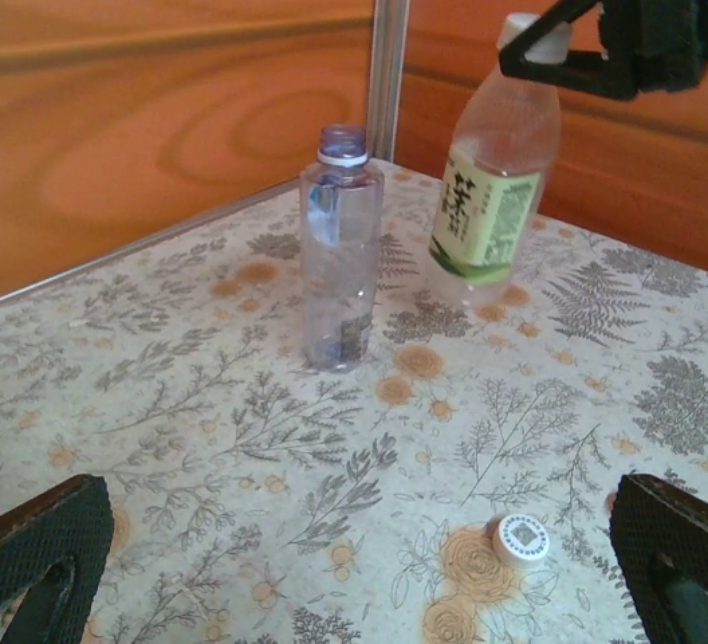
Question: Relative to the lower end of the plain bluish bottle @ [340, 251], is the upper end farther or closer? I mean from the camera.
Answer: Closer.

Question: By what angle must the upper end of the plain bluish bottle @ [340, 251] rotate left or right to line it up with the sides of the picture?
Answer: Turn it left by 2 degrees.

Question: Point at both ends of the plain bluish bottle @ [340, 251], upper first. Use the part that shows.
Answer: [343, 125] and [337, 371]

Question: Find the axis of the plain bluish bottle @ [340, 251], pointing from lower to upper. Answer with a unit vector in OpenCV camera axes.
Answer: x=0.04, y=-0.85, z=-0.53

